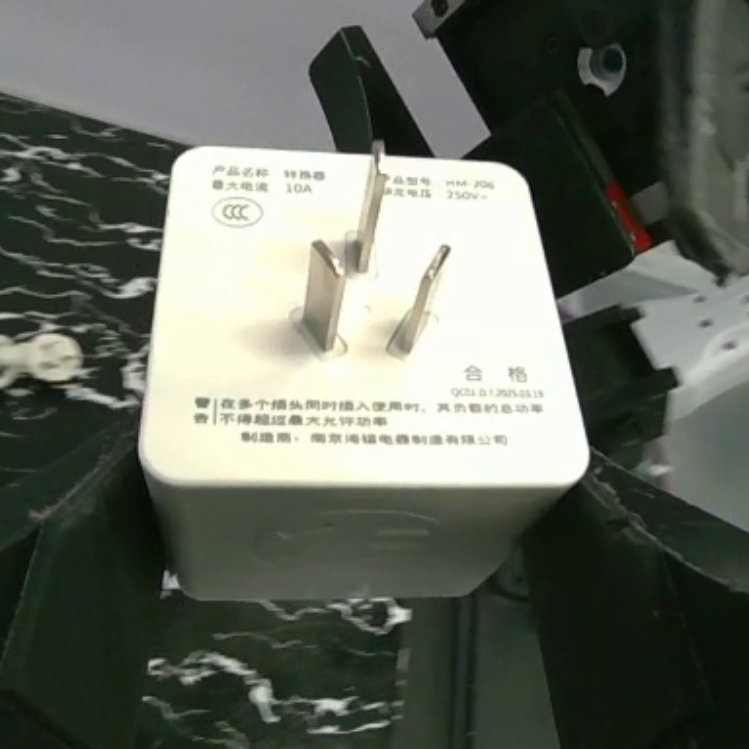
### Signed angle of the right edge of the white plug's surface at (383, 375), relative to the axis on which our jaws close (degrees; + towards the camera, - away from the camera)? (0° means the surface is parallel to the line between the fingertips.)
-5

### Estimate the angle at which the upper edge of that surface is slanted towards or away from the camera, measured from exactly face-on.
29 deg away

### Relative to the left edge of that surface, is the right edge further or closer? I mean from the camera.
further

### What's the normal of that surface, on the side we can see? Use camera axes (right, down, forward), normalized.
(0.11, -0.49, -0.87)

